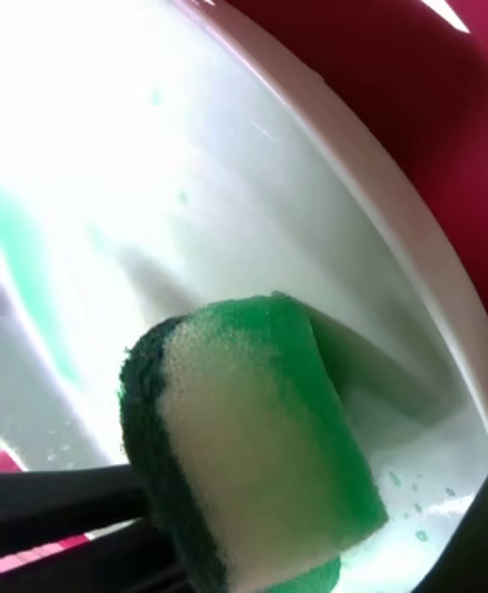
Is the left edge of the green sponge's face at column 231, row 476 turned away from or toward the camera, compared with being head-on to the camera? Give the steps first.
Normal (right, down, forward): (-0.35, 0.00, -0.94)
Result: Away

